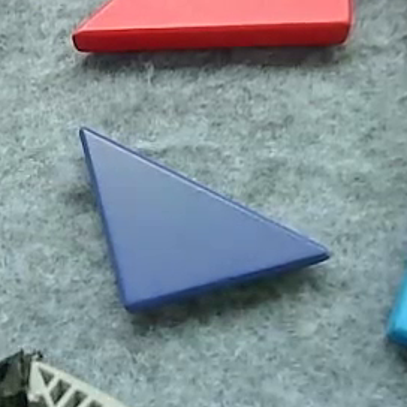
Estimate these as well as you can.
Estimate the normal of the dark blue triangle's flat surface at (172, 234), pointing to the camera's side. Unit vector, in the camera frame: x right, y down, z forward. x=0.00, y=-0.33, z=-0.94
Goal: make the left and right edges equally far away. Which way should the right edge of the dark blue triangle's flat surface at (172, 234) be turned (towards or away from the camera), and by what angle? turn it 2° away from the camera
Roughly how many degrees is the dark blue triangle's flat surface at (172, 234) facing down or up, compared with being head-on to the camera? 17° up
